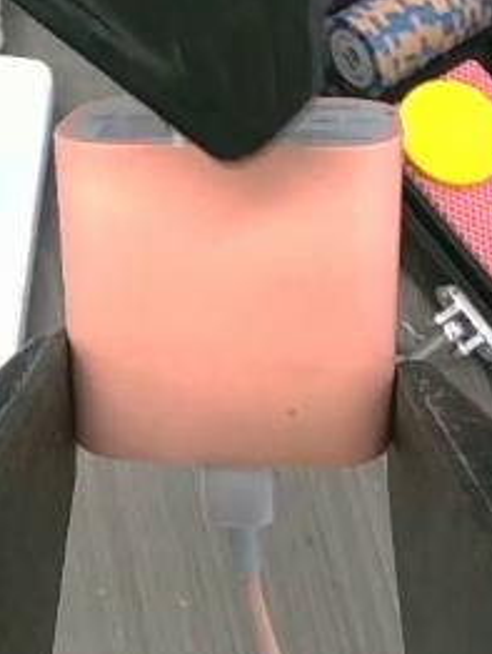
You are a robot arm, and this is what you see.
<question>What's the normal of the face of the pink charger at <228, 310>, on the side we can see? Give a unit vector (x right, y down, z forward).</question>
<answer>x=-0.04, y=0.39, z=-0.92</answer>
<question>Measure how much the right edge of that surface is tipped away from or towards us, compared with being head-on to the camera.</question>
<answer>3 degrees towards us</answer>
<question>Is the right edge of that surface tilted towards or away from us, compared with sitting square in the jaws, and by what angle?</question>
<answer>2 degrees towards us</answer>
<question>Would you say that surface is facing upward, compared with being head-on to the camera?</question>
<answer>Nope</answer>
